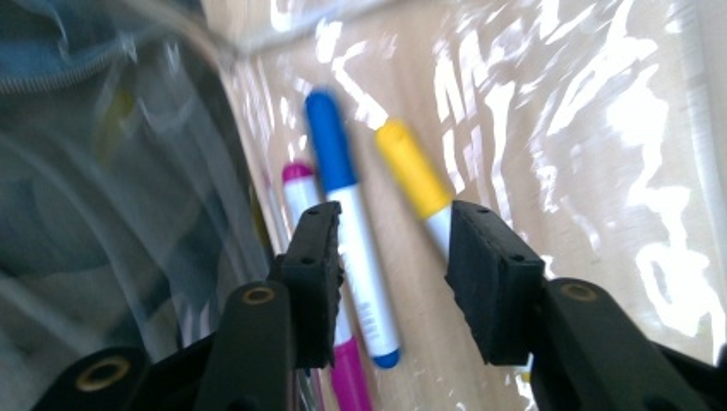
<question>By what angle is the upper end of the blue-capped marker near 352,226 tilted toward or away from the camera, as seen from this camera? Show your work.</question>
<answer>Ends: upper 317,89; lower 388,368
Axis, lower to upper (right, down, forward): [-0.24, -0.97, -0.05]
Result: toward by 6 degrees</answer>
